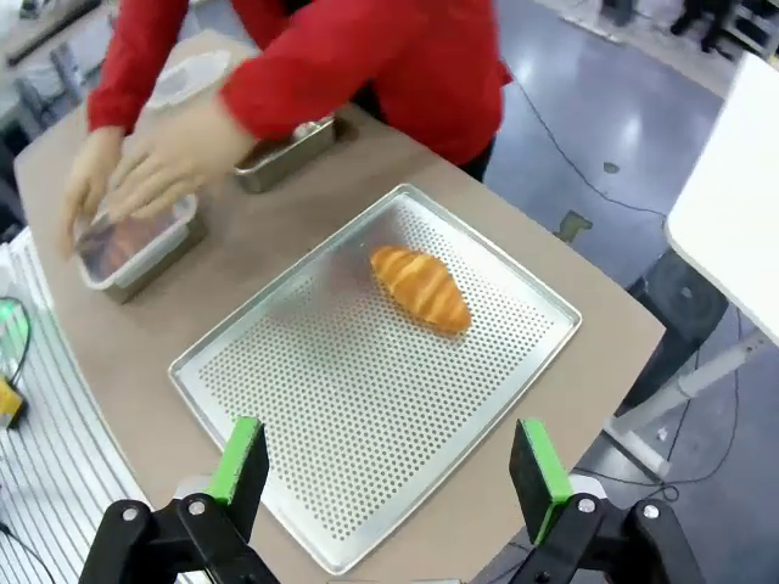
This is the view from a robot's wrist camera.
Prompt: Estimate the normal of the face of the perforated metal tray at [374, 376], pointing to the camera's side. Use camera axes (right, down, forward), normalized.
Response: (-0.02, -0.49, -0.87)

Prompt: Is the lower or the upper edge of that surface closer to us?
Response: The lower edge

